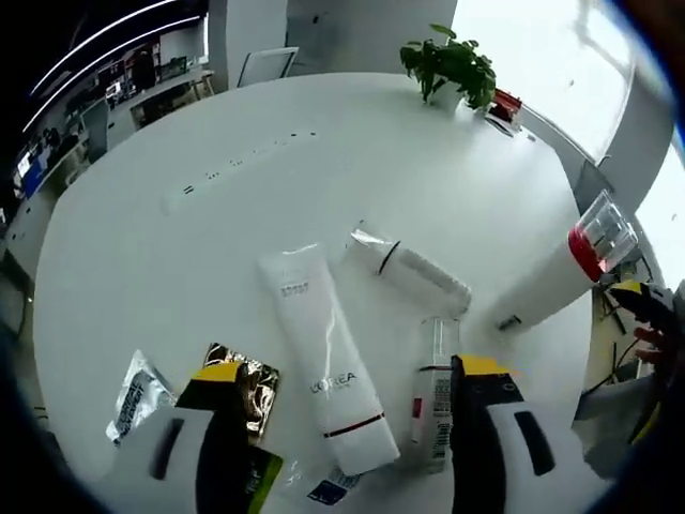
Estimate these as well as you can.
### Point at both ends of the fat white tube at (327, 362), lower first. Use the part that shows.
(375, 468) and (289, 250)

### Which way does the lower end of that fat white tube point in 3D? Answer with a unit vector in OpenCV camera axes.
x=0.36, y=0.67, z=-0.65

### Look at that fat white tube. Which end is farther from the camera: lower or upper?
The upper end.

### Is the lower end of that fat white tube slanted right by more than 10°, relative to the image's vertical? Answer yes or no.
Yes.

